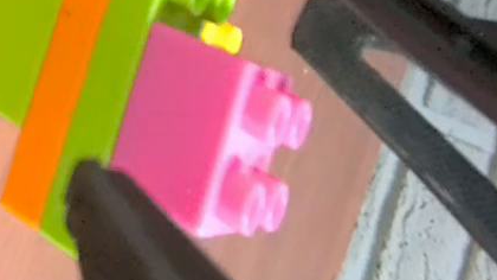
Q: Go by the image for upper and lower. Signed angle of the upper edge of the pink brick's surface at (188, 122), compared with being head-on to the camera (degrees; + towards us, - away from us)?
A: 2
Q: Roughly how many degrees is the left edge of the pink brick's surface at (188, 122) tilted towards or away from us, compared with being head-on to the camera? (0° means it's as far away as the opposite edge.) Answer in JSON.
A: {"direction": "away", "degrees": 17}
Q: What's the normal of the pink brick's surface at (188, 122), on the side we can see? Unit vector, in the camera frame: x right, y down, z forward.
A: (-0.24, 0.04, -0.97)
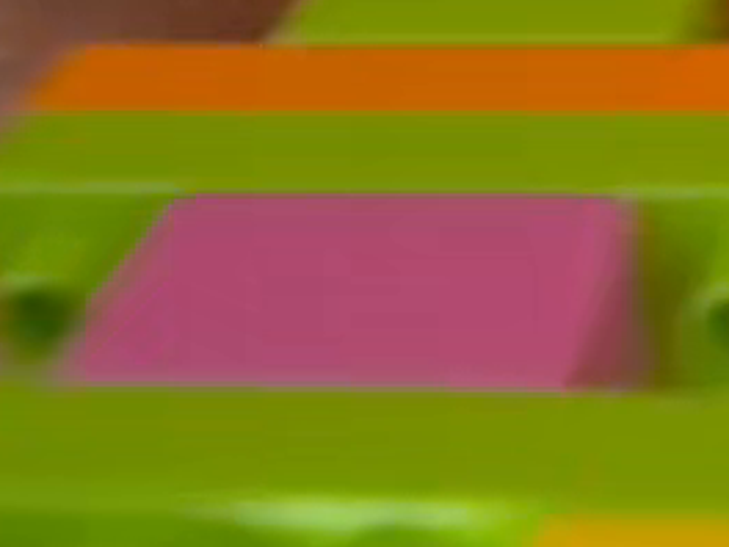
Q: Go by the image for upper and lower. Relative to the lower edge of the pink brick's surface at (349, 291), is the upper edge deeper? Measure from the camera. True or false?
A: true
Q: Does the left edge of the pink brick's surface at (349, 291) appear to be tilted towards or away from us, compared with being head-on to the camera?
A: away
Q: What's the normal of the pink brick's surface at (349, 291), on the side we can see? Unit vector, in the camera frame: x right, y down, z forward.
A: (-0.15, -0.84, -0.52)
